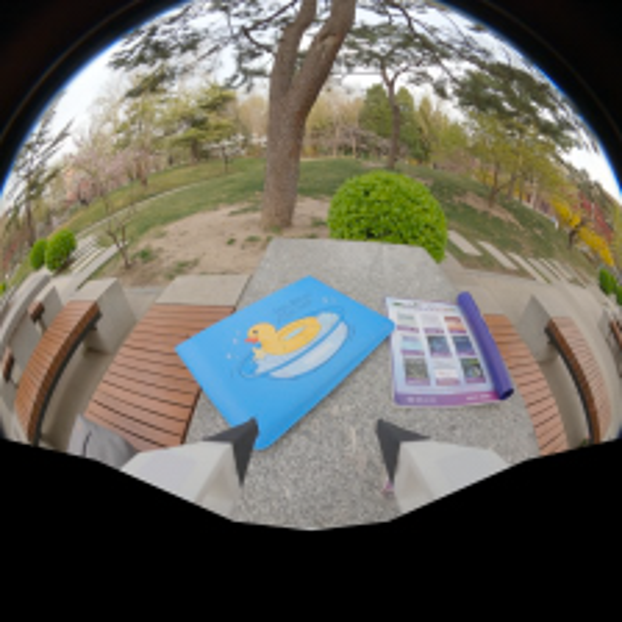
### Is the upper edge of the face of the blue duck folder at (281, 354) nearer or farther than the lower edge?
Farther.

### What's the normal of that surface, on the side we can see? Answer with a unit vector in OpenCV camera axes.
(0.04, -0.76, -0.65)

